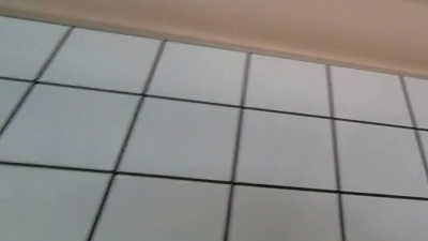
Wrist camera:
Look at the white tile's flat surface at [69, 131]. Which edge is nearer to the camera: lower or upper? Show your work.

Normal (right, down, forward): (0.03, -0.70, -0.71)
Result: lower

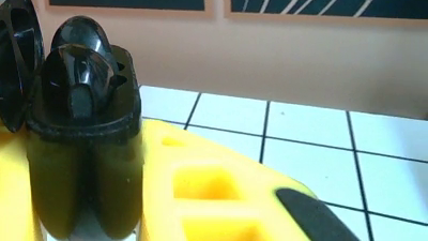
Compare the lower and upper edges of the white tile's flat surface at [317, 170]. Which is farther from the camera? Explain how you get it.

Normal (right, down, forward): (0.00, -0.85, -0.53)
Result: upper

